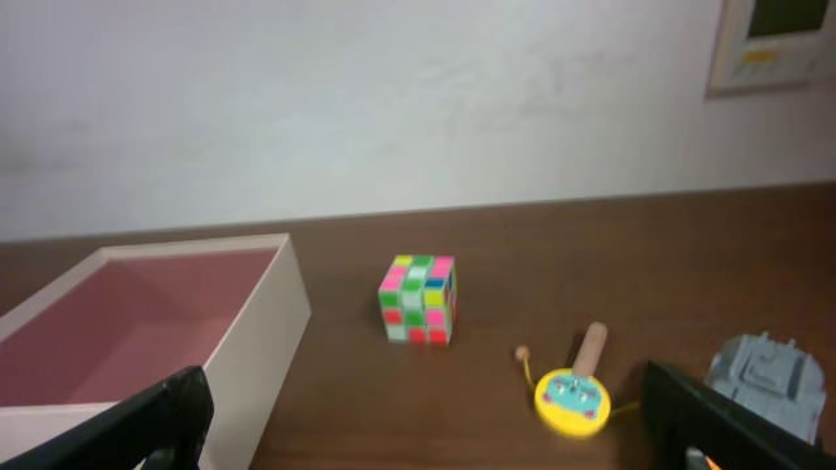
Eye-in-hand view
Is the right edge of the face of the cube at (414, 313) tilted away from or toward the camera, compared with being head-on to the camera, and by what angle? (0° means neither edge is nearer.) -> Toward by 14 degrees.
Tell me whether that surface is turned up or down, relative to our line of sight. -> Down.
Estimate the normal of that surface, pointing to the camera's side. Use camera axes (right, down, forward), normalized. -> (-0.19, 0.45, -0.87)
